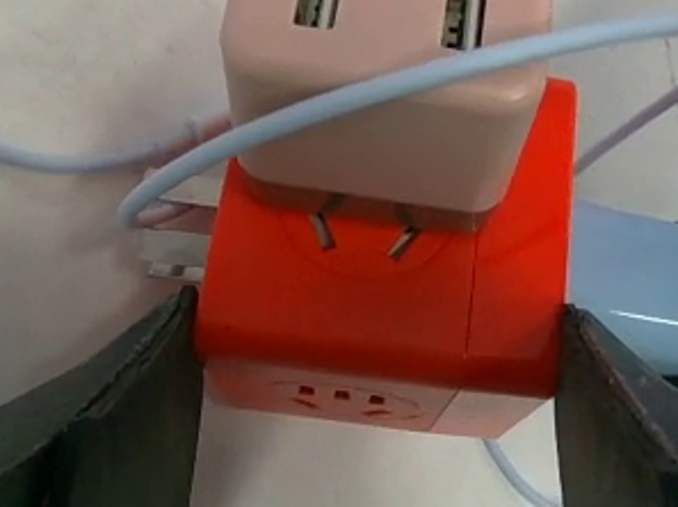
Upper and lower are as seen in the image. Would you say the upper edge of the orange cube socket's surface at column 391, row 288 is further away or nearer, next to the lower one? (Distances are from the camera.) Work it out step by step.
Normal (right, down, forward): (0.02, -0.24, -0.97)
Result: further away
